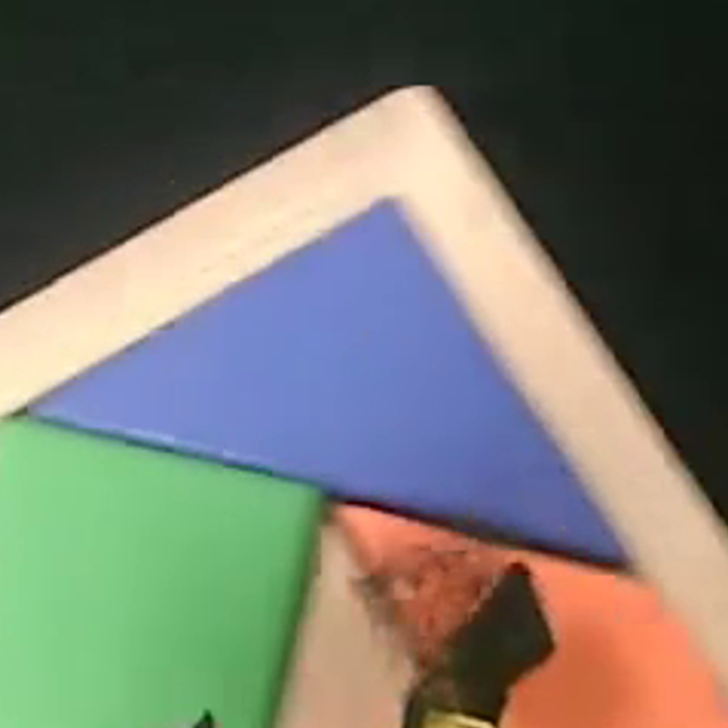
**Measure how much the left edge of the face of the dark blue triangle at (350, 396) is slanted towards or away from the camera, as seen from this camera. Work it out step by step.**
Normal (right, down, forward): (0.08, -0.27, -0.96)
Result: 4 deg towards

